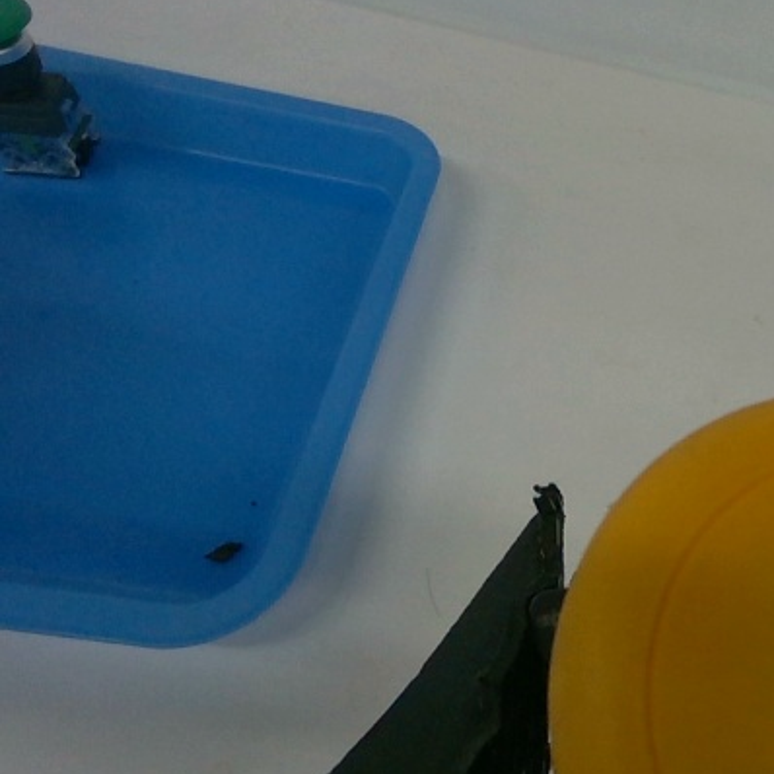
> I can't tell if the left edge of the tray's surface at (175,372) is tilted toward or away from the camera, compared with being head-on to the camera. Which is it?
Away.
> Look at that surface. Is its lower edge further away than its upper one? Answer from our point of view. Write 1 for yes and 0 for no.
0
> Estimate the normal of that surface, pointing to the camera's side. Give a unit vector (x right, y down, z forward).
x=-0.08, y=-0.56, z=-0.83
